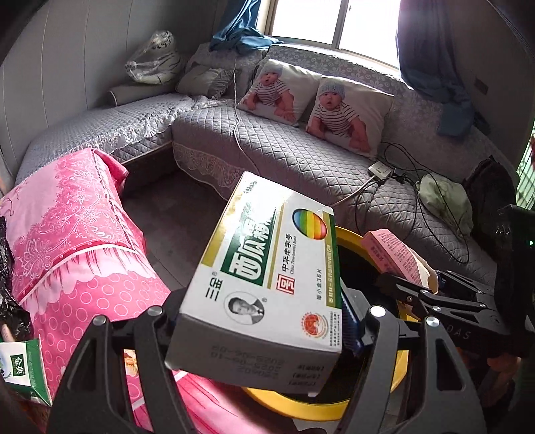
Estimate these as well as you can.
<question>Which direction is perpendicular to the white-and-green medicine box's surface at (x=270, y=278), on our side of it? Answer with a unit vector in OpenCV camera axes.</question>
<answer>(0.31, -0.67, -0.67)</answer>
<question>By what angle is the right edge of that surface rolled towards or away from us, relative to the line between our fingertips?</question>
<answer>17° away</answer>
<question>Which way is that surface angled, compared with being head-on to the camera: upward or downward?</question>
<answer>up</answer>
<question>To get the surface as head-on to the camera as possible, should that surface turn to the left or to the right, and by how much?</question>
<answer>turn it 21° left</answer>
